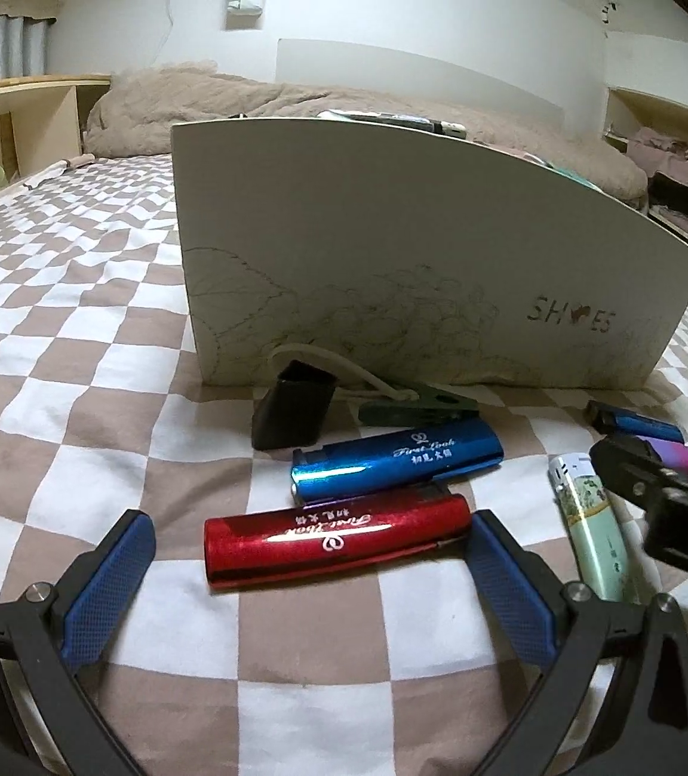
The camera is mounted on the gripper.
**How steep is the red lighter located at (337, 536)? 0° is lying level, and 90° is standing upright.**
0°

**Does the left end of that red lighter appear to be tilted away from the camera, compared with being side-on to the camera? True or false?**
False

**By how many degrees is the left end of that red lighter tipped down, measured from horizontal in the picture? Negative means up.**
12

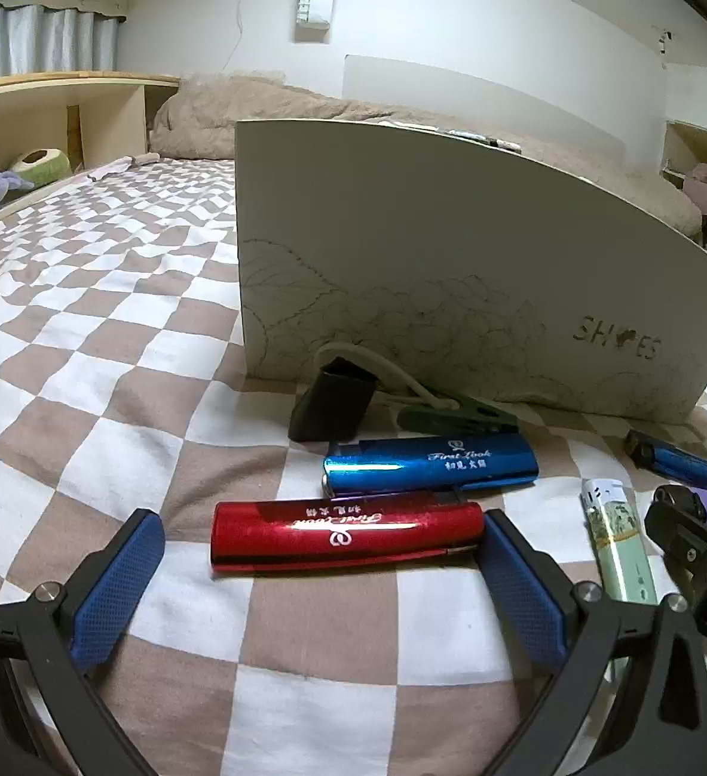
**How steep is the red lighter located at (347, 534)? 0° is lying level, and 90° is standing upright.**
0°

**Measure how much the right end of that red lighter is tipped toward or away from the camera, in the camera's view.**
12° away

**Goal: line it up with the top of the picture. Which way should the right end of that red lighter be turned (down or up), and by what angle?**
Turn it 4° down

